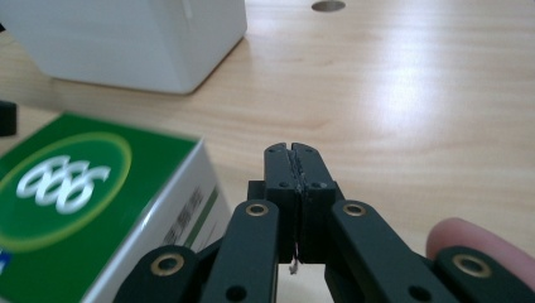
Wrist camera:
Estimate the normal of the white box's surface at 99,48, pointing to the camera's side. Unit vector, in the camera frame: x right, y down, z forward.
x=-0.32, y=0.72, z=-0.62
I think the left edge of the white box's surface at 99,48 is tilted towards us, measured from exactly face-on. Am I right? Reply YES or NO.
NO
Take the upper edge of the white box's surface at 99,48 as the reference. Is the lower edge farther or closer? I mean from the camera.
farther
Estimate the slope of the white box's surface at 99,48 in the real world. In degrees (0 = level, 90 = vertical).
89°
